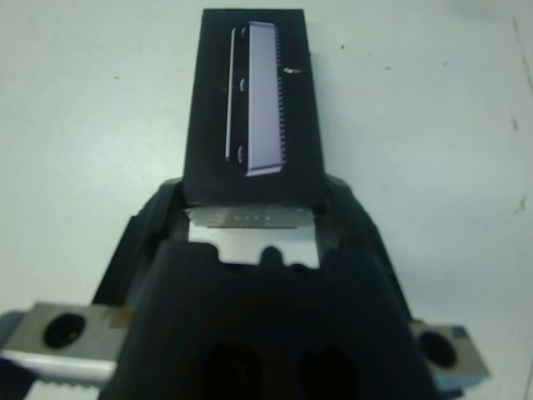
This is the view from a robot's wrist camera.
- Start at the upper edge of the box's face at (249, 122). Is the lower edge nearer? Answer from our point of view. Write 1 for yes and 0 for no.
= 1
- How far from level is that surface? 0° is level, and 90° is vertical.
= 13°
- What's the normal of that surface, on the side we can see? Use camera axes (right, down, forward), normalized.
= (0.03, -0.33, -0.94)
